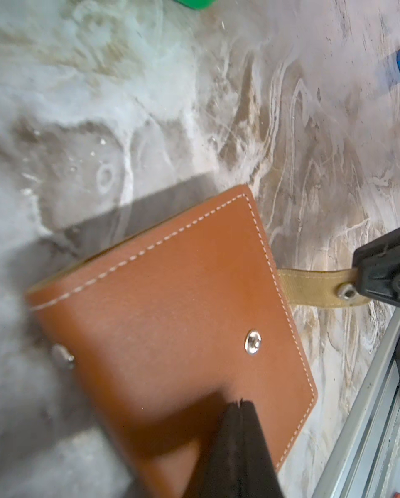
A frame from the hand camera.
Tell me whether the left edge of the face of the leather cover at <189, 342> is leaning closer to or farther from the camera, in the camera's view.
Closer

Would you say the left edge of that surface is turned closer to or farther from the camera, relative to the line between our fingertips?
Closer

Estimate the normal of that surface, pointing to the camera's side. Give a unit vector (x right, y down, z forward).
x=0.60, y=-0.08, z=-0.80

